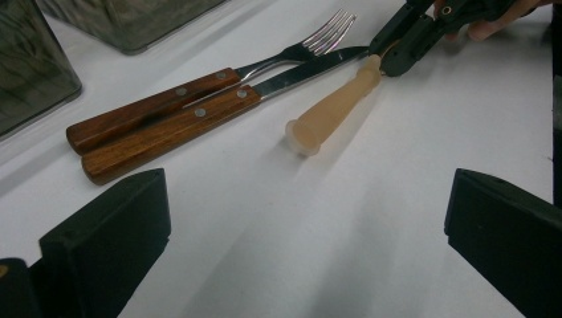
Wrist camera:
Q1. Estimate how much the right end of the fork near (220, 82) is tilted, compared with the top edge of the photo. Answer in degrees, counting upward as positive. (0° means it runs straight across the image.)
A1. 21

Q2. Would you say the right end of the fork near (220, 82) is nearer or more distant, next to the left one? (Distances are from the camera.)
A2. more distant

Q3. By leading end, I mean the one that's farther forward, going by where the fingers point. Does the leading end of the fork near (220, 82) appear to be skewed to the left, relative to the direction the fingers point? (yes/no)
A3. no

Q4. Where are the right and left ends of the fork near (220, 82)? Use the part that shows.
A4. (358, 28) and (68, 142)

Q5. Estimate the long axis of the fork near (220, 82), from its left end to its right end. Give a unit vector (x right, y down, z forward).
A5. [0.74, -0.46, 0.49]

